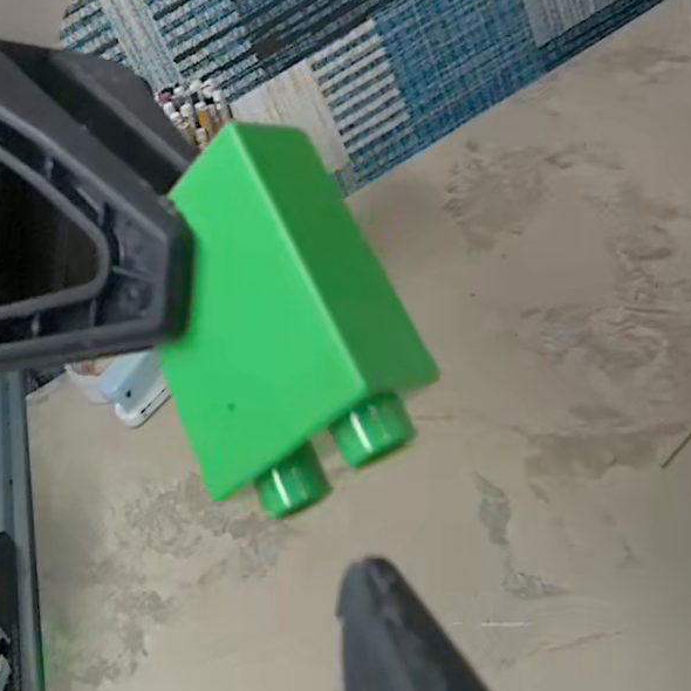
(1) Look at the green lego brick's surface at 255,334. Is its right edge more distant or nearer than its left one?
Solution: nearer
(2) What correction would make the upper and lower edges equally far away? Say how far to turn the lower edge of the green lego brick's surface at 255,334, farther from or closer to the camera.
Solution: turn it closer to the camera by 12°
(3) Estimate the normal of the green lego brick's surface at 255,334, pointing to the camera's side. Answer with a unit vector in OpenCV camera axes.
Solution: x=-0.64, y=0.16, z=-0.75
